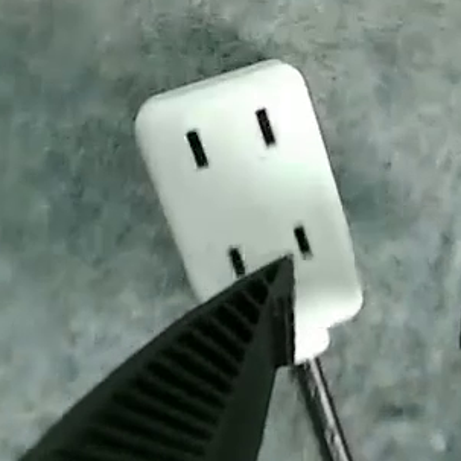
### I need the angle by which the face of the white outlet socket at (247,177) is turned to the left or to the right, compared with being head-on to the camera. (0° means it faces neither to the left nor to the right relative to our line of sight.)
right by 2°

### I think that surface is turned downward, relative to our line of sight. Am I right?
yes

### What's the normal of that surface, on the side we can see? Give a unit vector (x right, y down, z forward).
[0.01, 0.24, -0.97]

